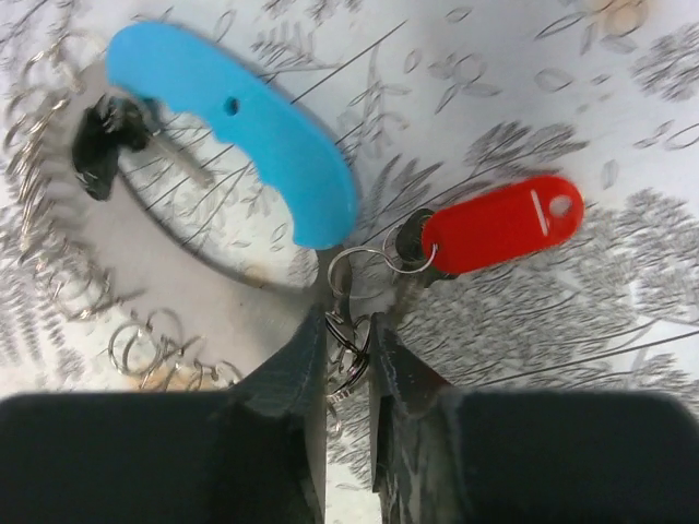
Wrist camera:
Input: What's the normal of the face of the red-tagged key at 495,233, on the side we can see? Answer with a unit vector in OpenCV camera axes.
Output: x=-0.31, y=0.20, z=-0.93
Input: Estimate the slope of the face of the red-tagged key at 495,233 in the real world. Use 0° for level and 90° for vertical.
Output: 2 degrees
